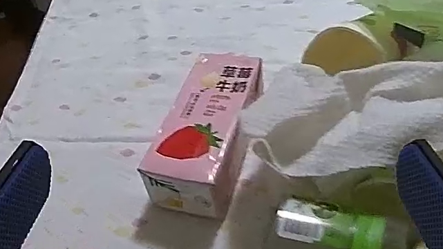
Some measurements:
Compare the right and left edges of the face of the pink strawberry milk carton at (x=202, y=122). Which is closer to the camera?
The right edge

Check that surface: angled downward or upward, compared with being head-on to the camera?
Upward

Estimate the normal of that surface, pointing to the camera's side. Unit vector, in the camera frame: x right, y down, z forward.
[-0.10, -0.71, -0.70]

